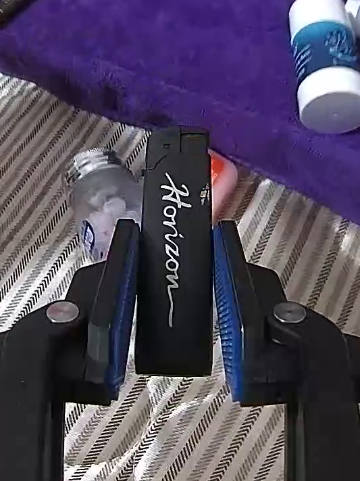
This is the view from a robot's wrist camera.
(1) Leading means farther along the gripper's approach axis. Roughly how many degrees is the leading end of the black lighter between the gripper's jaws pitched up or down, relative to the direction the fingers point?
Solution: 46 deg up
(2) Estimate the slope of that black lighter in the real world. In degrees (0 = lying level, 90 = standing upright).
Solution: 6 deg
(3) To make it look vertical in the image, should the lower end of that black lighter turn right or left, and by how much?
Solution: Turn it 1 deg right
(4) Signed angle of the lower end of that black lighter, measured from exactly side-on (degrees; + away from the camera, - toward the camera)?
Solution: -13
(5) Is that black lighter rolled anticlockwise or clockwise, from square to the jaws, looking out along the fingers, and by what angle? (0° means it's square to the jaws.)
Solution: 1 deg clockwise
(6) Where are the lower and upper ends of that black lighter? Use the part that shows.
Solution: (173, 377) and (176, 128)
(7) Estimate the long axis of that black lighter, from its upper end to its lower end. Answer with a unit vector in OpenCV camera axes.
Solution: [-0.01, 0.97, -0.23]
